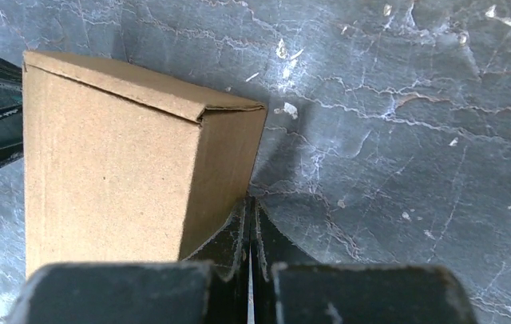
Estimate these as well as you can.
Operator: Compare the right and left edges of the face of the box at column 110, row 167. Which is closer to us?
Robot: the right edge
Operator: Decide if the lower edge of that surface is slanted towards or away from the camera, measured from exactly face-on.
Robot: away from the camera
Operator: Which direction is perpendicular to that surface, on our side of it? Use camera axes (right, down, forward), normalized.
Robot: x=-0.42, y=0.19, z=-0.89
